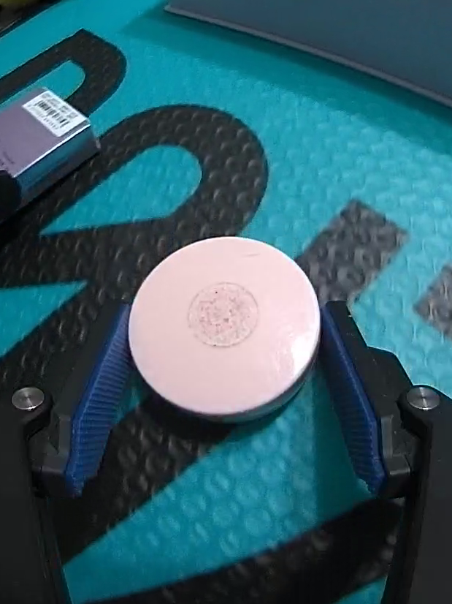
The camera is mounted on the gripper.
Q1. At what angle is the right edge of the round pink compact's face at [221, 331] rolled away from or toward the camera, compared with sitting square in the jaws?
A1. 8° toward

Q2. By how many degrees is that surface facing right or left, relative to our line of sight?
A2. 9° left

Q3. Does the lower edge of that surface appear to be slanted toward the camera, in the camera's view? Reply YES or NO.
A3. YES

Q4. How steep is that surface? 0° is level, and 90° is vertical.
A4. 3°

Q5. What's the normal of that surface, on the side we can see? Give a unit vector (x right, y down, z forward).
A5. [-0.14, -0.35, -0.93]

